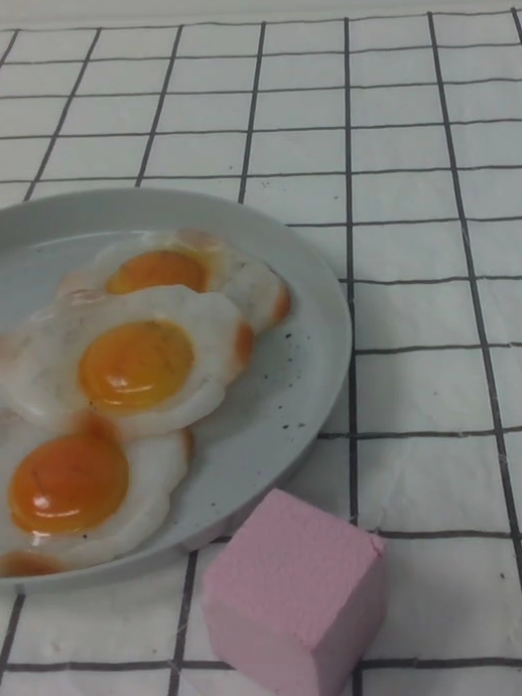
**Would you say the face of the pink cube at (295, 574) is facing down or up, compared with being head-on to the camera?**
up

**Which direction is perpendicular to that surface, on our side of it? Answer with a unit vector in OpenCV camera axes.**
x=-0.12, y=-0.72, z=-0.69

